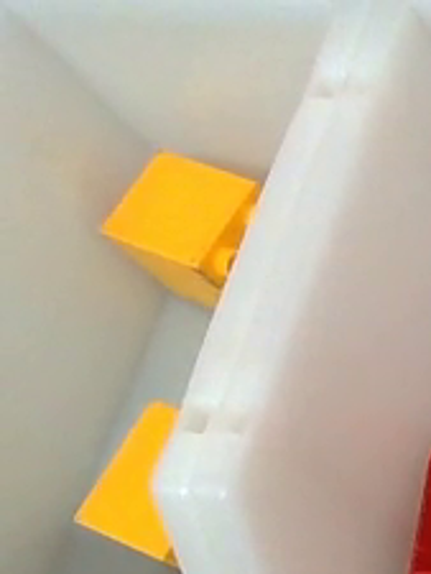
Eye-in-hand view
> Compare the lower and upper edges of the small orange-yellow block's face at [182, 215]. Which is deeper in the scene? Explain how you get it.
Normal (right, down, forward): (-0.55, -0.49, -0.68)
Result: The upper edge
